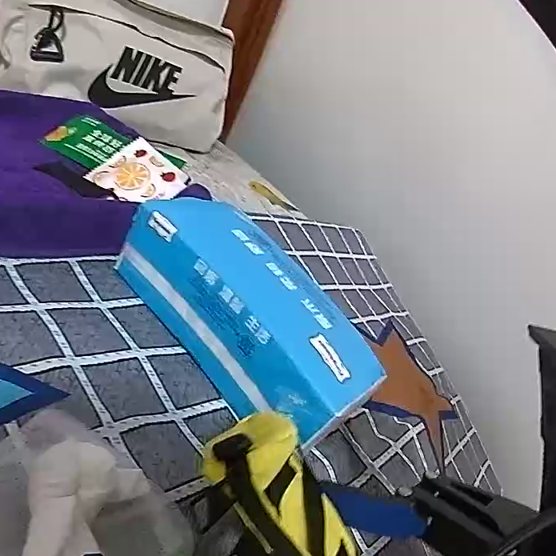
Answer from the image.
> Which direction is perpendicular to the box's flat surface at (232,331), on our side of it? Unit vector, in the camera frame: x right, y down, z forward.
x=-0.51, y=0.13, z=-0.85
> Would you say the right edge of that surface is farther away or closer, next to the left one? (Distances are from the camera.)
closer
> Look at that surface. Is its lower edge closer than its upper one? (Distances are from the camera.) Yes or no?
no
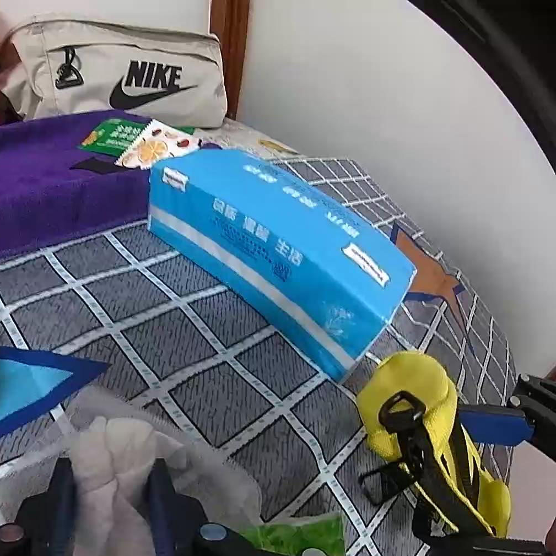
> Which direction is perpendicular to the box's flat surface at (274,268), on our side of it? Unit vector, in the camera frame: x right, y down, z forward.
x=-0.54, y=0.38, z=-0.75
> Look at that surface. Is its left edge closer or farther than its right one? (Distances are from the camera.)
farther
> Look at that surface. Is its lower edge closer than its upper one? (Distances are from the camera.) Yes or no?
no
